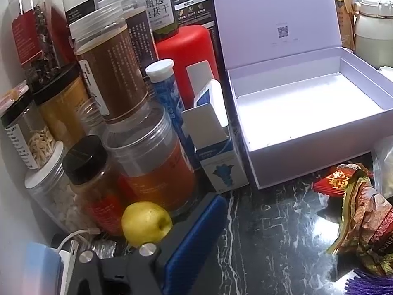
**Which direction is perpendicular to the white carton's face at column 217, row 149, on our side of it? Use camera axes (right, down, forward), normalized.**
[0.05, 0.62, -0.79]

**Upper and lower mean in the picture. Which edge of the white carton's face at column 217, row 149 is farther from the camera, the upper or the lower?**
the lower edge

